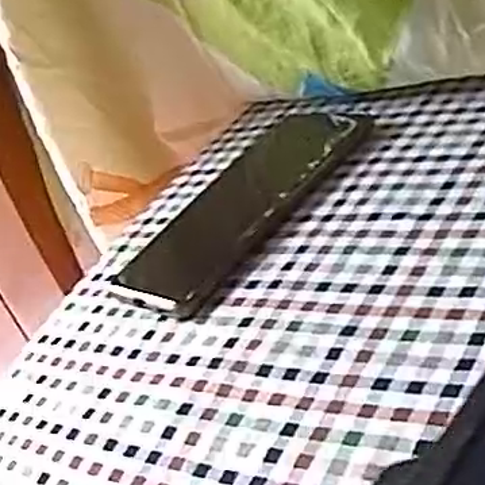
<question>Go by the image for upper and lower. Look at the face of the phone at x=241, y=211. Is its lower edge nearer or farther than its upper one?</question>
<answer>nearer</answer>
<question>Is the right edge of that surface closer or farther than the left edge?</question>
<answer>closer</answer>
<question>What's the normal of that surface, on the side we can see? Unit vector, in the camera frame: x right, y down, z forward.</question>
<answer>[-0.45, -0.77, -0.44]</answer>
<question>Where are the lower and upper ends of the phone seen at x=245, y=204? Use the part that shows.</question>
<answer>x=141, y=321 and x=357, y=94</answer>
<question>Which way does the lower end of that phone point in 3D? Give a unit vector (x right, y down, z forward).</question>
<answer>[-0.63, 0.63, -0.46]</answer>
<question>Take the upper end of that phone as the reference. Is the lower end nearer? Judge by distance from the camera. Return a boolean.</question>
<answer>true</answer>
